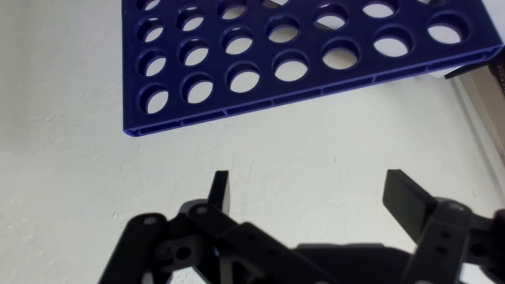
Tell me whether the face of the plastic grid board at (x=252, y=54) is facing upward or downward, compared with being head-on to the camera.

Up

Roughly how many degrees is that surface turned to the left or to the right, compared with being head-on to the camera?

14 degrees left

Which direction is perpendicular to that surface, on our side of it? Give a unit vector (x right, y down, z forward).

[-0.20, -0.29, -0.94]

